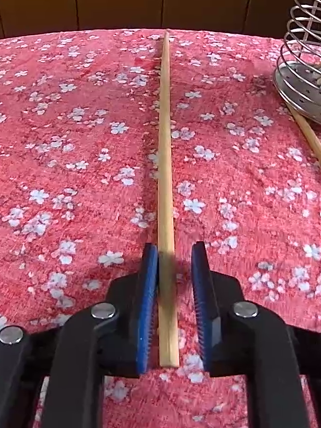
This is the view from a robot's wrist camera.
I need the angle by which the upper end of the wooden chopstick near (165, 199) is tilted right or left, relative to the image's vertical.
1° left
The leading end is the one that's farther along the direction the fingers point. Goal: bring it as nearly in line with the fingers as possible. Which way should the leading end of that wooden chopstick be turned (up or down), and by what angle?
Turn it 35° down
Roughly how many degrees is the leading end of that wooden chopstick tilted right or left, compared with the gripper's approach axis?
2° left
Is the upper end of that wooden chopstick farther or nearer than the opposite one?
Farther
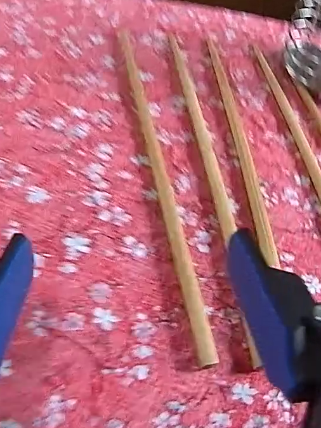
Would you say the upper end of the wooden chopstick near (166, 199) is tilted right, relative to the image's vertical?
Nope
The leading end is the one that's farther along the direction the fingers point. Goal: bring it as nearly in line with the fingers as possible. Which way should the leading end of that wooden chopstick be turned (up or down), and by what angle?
Turn it 26° down
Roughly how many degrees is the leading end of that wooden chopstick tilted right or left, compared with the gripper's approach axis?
9° left
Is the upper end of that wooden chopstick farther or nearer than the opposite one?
Farther
